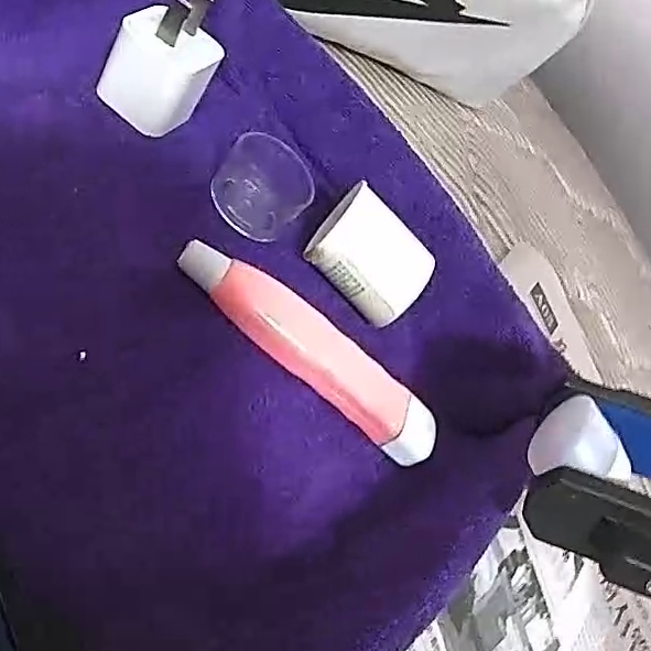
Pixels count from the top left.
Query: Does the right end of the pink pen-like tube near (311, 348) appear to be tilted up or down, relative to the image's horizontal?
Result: Down.
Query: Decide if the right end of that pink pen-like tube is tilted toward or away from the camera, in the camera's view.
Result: Away from the camera.
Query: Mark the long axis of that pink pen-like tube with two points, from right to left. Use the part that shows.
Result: (429, 455) and (184, 249)
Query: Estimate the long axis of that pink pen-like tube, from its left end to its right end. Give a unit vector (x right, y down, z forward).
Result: (0.76, 0.58, 0.29)
